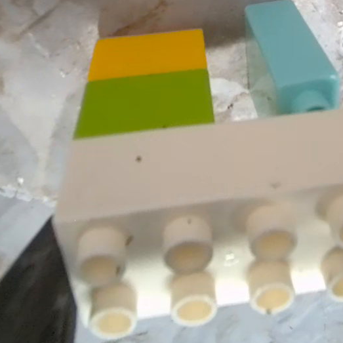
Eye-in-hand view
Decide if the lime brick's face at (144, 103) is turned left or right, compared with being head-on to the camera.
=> left
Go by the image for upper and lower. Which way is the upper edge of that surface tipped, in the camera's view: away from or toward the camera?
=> away
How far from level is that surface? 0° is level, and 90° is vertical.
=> 88 degrees
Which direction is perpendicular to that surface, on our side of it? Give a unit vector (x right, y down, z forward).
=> x=-0.10, y=-0.66, z=-0.74
